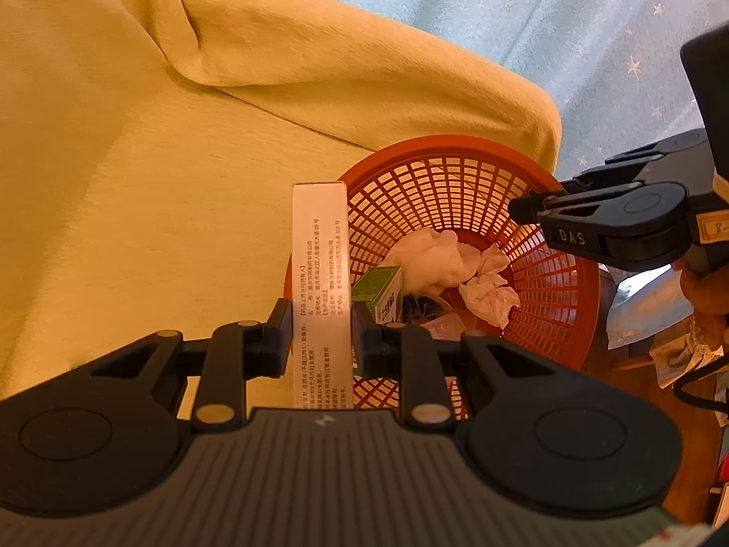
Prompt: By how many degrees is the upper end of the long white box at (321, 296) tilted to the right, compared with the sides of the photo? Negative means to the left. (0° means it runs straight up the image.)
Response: -1

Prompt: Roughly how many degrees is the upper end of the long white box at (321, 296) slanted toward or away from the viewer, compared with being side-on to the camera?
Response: 8 deg away

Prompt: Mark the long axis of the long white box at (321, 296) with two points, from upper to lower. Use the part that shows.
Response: (320, 182) and (323, 409)

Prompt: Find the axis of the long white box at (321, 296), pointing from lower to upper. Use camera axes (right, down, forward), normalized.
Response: x=-0.04, y=-0.98, z=0.18

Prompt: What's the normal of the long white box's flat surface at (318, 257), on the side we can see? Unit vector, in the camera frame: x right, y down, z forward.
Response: x=0.05, y=-0.22, z=-0.97

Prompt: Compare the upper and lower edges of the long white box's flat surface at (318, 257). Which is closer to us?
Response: Lower

